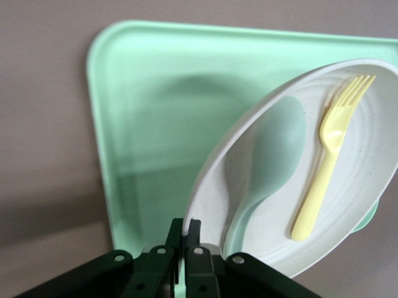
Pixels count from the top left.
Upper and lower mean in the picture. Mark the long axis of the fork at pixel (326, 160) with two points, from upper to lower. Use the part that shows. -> (353, 73) and (300, 242)
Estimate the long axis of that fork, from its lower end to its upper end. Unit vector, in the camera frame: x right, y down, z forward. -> x=0.00, y=-0.87, z=-0.49
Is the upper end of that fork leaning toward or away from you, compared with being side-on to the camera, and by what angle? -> 32° toward
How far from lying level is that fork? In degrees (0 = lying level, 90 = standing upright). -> 11°
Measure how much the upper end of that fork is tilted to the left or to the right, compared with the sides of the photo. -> 18° right
